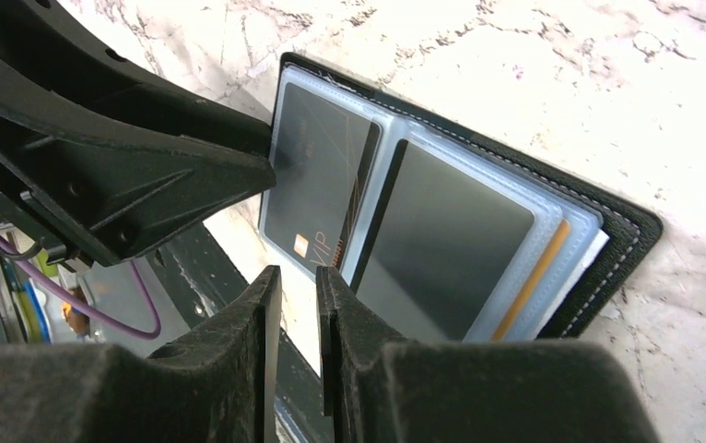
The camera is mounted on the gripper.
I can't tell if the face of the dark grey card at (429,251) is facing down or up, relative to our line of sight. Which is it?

Down

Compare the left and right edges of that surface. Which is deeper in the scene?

The left edge

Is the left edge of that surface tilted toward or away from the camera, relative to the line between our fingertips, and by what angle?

Away from the camera by 48 degrees

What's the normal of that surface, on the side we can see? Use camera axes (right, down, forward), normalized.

(-0.67, 0.25, -0.70)

